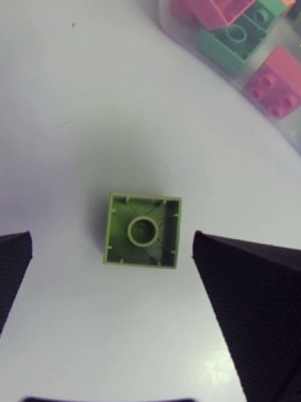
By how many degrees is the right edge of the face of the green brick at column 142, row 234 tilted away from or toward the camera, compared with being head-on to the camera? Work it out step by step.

Normal (right, down, forward): (0.10, -0.13, -0.99)
Result: 4 degrees away

